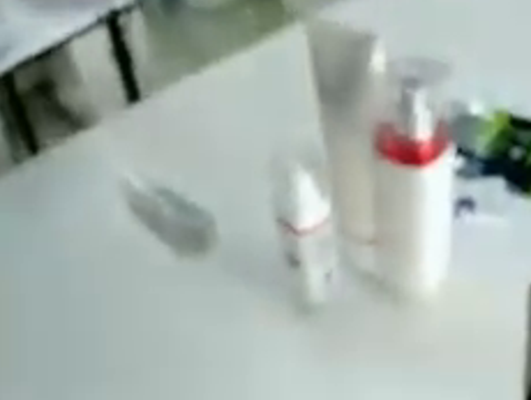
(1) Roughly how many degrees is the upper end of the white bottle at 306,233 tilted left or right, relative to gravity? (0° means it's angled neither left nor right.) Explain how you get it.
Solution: Ends: upper 293,161; lower 318,306
Axis, lower to upper (right, down, forward): (-0.17, -0.82, -0.54)
Up: (-0.16, -0.79, -0.59)
Result: 0°
